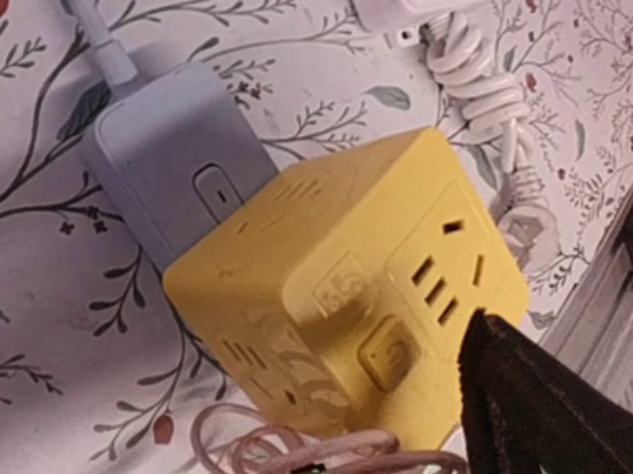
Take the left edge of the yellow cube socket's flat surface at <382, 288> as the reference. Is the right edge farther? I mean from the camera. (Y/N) Y
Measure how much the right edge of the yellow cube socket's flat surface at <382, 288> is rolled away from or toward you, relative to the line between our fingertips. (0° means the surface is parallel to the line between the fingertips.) 27 degrees away
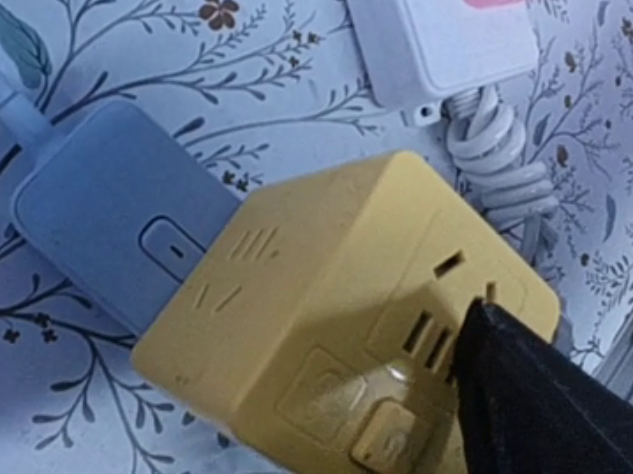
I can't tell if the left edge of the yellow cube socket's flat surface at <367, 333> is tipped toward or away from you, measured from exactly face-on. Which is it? toward
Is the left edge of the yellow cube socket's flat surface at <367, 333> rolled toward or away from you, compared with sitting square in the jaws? toward
